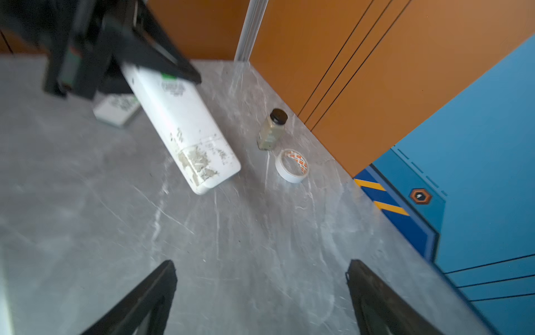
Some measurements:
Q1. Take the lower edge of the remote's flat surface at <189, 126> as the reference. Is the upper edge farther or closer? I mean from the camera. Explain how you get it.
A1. Normal (right, down, forward): [0.73, -0.38, -0.57]
Result: farther

